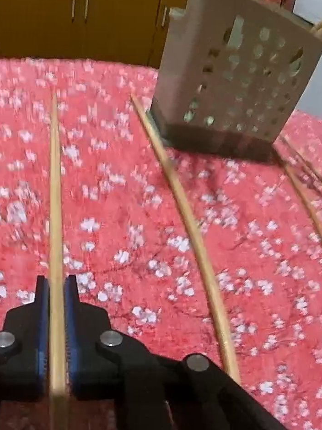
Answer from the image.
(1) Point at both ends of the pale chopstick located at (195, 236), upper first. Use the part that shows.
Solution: (131, 94) and (233, 385)
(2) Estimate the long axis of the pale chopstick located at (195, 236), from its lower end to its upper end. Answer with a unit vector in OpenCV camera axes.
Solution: (-0.26, -0.79, 0.55)
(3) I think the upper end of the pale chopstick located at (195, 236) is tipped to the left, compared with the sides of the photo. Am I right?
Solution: yep
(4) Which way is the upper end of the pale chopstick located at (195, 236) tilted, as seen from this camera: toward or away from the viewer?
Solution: away from the viewer
